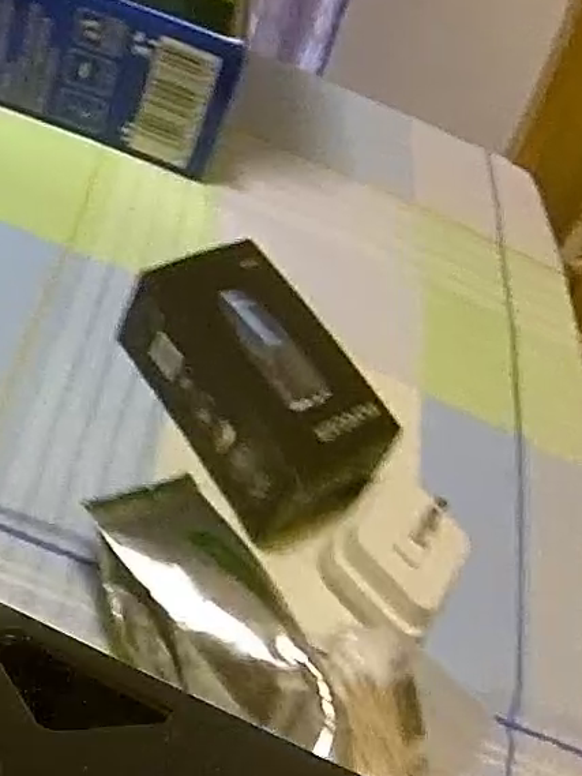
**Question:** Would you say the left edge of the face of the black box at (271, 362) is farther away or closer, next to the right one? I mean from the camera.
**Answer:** Closer

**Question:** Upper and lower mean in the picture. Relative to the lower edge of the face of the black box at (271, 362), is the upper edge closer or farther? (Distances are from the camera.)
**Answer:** Farther

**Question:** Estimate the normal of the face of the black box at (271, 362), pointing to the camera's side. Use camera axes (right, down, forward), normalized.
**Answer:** (0.44, -0.62, -0.65)

